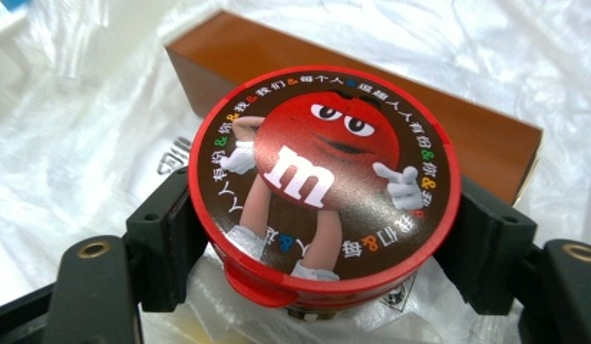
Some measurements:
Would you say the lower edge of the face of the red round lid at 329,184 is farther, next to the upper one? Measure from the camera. Nope.
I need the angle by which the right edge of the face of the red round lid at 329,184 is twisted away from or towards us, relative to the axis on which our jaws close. Towards by 1 degree.
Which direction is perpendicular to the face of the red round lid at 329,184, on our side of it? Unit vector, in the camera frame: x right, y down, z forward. [0.02, -0.52, -0.86]
